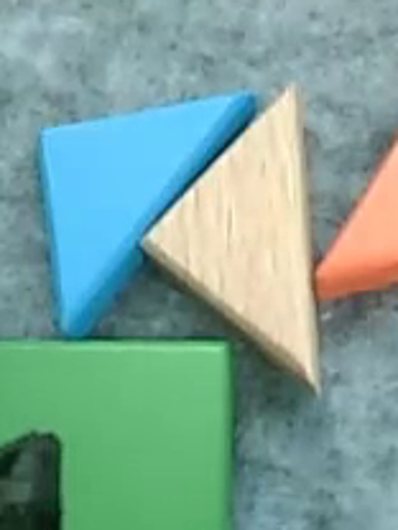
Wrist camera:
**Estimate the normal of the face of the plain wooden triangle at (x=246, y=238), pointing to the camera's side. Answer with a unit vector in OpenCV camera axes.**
(-0.18, -0.40, -0.90)

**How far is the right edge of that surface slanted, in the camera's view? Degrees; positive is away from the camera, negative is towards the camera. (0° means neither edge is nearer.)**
-9

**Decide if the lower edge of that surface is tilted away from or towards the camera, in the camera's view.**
towards the camera

